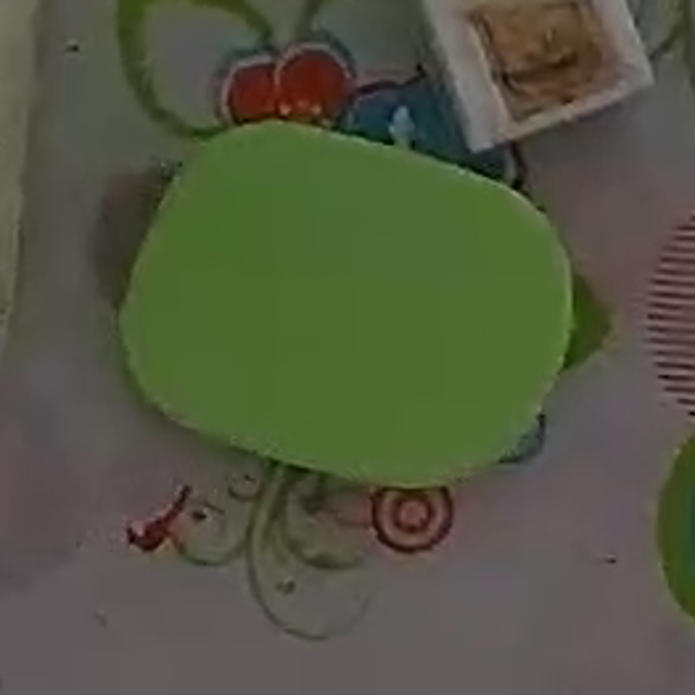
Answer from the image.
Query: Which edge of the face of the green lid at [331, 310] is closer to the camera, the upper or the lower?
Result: The lower edge.
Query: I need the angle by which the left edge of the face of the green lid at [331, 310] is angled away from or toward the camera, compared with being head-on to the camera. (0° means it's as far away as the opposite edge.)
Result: Toward the camera by 2°.
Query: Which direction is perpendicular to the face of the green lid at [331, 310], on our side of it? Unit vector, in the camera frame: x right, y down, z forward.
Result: [0.05, -0.12, -0.99]
